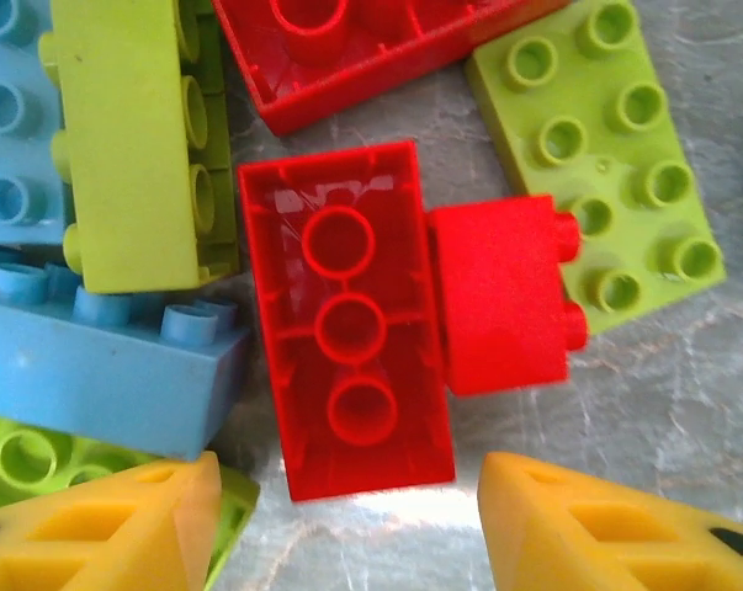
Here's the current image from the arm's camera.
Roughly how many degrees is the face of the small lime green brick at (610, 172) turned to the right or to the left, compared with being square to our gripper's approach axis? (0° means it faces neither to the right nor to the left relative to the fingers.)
right by 1 degree
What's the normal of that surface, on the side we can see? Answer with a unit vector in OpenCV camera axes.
[0.04, 0.10, -0.99]
